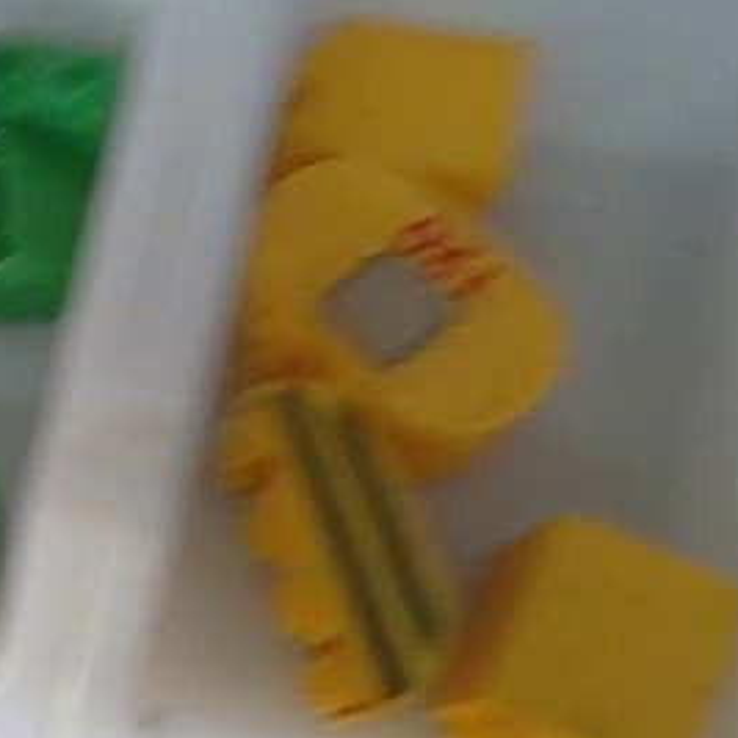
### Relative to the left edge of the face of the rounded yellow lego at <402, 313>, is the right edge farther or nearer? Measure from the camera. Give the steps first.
Normal (right, down, forward): x=0.21, y=-0.37, z=-0.90
Result: farther

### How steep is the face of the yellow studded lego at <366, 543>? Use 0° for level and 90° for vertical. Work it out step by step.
Normal (right, down, forward): x=0.18, y=-0.34, z=-0.92
Up: x=0.22, y=-0.35, z=-0.91
Result: 2°

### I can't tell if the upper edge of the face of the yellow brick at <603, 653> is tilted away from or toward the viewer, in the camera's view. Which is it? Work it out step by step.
Normal (right, down, forward): x=0.23, y=-0.36, z=-0.91
Result: away

